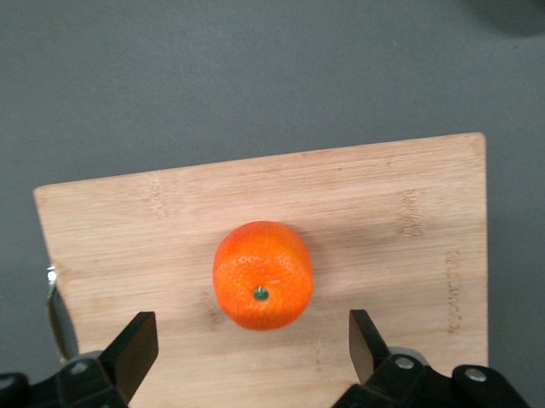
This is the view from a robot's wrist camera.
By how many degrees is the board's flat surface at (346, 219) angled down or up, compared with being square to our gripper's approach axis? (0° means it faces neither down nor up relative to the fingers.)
5° down
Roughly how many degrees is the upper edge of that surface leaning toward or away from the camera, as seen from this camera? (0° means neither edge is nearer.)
12° toward the camera
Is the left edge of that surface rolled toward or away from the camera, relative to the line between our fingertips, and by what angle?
1° away from the camera
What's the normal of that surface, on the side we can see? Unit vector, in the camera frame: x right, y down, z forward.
(-0.03, 0.16, -0.99)
